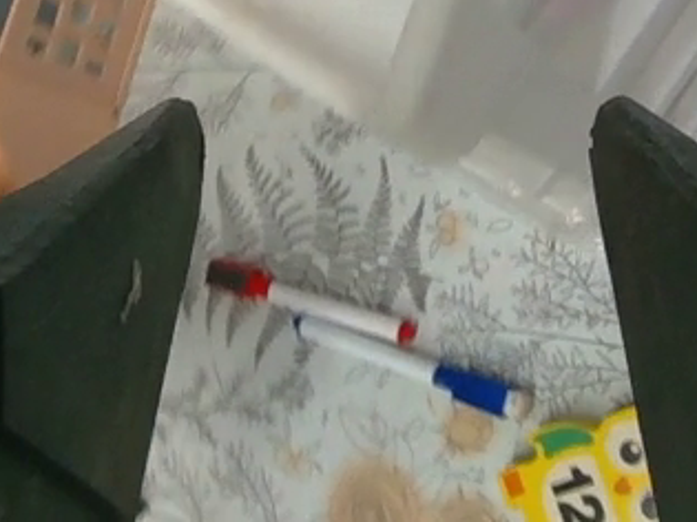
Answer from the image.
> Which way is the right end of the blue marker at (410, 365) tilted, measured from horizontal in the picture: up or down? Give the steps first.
Ends: right (530, 410); left (293, 321)
Result: down
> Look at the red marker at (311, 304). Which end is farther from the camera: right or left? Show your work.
Ends: right (415, 339); left (208, 268)
Axis, left to right (right, down, forward): (0.87, 0.27, -0.41)
Result: left
